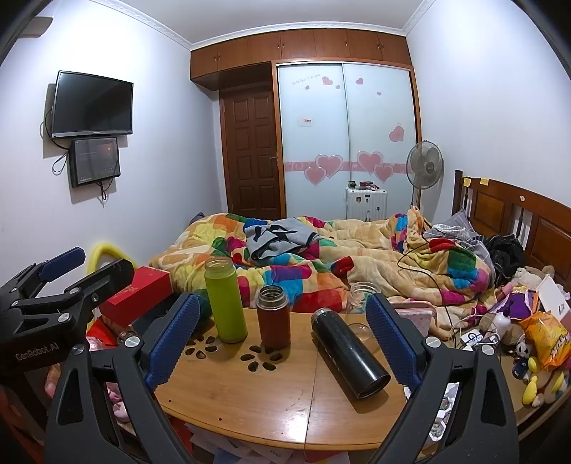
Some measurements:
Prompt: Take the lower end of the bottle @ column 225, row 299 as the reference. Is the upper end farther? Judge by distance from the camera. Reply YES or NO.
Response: NO

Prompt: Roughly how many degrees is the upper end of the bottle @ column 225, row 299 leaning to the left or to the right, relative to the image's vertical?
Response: left by 11 degrees

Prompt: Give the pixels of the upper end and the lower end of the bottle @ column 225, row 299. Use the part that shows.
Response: column 217, row 255 and column 234, row 342

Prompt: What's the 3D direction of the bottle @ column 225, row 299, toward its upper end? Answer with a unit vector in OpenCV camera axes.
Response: x=-0.05, y=-0.97, z=-0.25

